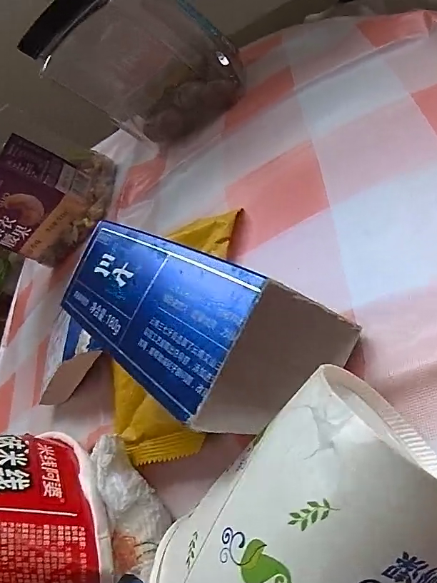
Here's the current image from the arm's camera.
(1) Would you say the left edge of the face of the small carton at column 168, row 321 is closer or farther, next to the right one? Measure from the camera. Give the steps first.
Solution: Normal (right, down, forward): (-0.65, -0.41, -0.64)
Result: Farther
